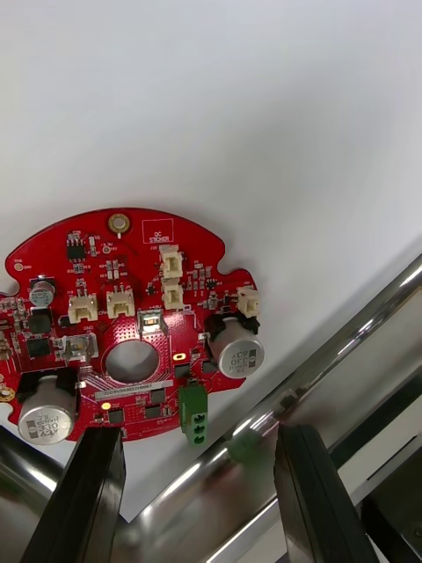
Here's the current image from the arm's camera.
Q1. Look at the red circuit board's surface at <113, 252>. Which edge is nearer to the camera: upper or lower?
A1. upper

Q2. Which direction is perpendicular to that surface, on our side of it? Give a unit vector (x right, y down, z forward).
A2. [0.28, 0.39, -0.88]

